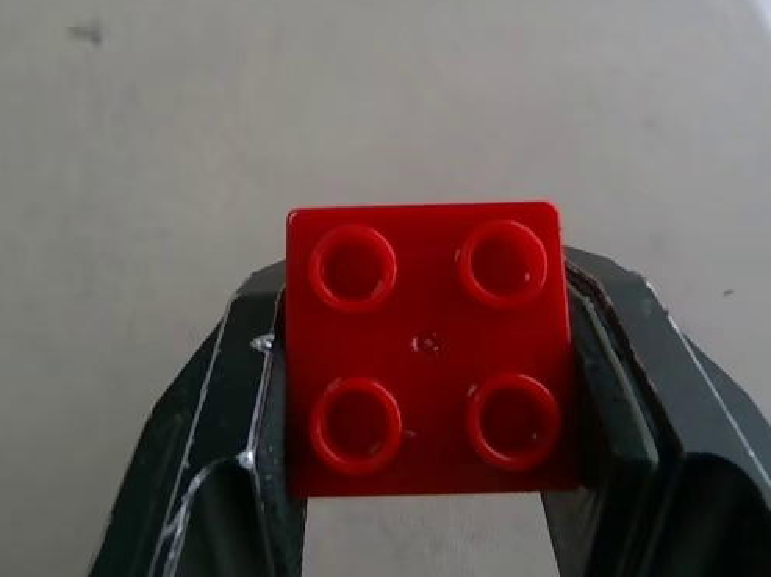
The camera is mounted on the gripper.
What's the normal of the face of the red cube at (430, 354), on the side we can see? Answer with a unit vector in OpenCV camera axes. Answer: (-0.01, 0.00, -1.00)
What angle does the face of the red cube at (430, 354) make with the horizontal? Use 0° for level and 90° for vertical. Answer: 14°
